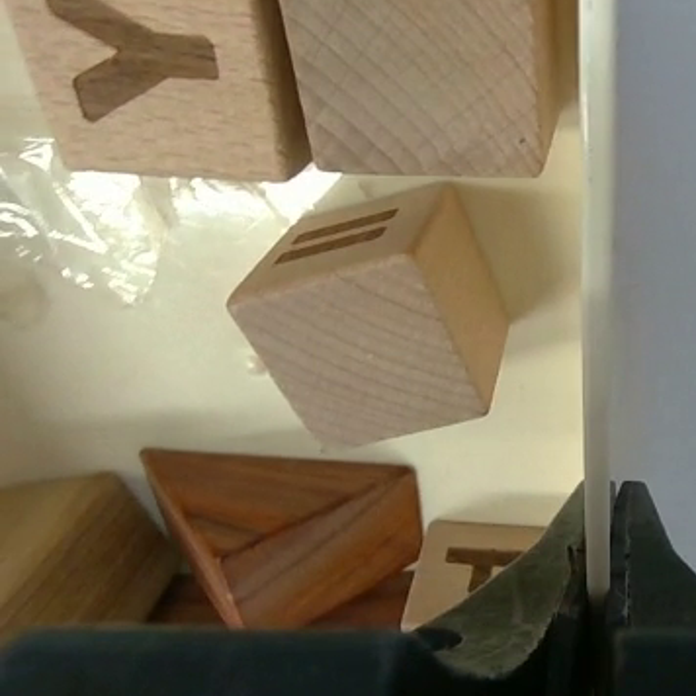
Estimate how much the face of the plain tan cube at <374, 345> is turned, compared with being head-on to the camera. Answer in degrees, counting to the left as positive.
17

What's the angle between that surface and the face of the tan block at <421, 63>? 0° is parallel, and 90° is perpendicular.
6°.

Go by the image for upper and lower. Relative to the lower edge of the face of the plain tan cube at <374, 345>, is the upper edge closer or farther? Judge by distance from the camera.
Closer.

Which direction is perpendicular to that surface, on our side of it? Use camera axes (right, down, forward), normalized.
[-0.27, 0.54, -0.80]

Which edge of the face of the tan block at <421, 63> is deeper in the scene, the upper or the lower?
The lower edge.

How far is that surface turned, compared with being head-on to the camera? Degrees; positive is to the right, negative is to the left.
-16

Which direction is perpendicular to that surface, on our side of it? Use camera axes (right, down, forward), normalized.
[-0.33, 0.47, -0.82]

